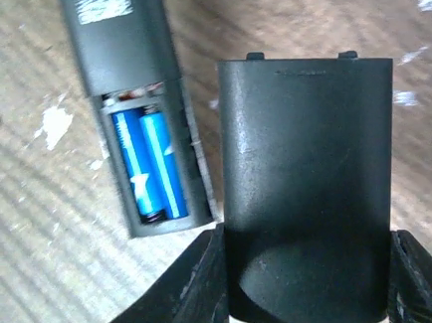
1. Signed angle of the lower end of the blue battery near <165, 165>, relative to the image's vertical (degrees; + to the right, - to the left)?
15
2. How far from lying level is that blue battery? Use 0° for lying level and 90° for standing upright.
13 deg
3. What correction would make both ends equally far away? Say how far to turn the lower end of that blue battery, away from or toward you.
turn it 7 deg toward me
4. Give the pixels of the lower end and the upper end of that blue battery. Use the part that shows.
<179, 217> and <151, 113>
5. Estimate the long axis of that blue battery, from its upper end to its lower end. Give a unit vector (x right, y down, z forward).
[0.25, 0.96, 0.15]
